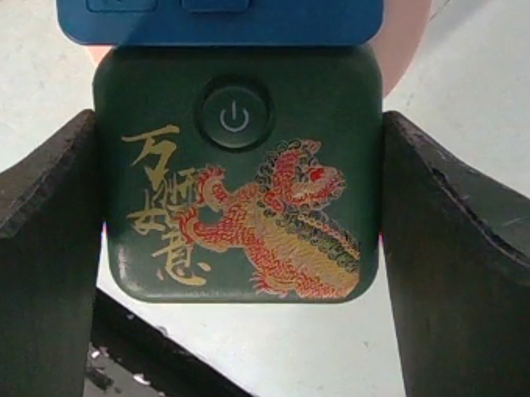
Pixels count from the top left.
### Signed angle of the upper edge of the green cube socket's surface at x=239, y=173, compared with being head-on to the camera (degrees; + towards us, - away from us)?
26

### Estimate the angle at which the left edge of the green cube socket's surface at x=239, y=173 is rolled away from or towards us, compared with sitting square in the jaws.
2° away

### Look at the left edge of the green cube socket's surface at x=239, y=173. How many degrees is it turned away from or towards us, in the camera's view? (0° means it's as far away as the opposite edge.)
3° away

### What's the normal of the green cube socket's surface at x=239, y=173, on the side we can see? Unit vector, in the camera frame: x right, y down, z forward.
x=-0.01, y=0.47, z=-0.88

